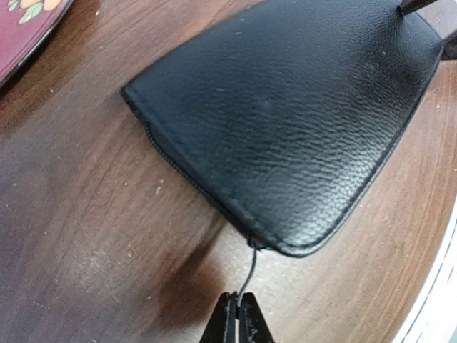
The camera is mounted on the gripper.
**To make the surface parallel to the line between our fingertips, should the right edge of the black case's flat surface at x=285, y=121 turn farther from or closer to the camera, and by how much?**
Turn it 8° closer to the camera

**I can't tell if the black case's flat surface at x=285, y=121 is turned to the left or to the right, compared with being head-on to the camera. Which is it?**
To the right

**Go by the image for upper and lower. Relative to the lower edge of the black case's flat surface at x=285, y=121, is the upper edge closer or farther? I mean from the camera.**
Farther

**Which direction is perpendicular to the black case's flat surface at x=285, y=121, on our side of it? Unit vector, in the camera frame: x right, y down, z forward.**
(0.10, -0.22, -0.97)

